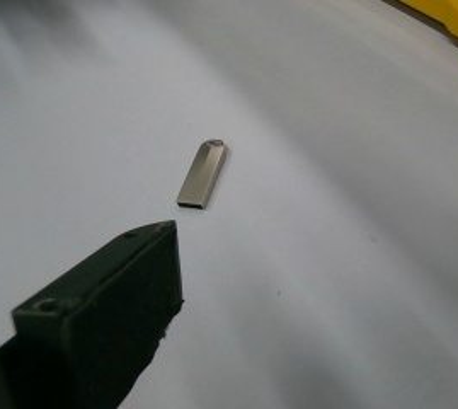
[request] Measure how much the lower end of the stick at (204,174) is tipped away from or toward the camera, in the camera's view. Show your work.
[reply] Ends: lower (188,209); upper (219,139)
Axis, upper to lower (right, down, forward): [-0.29, 0.81, -0.50]
Result: toward by 33°
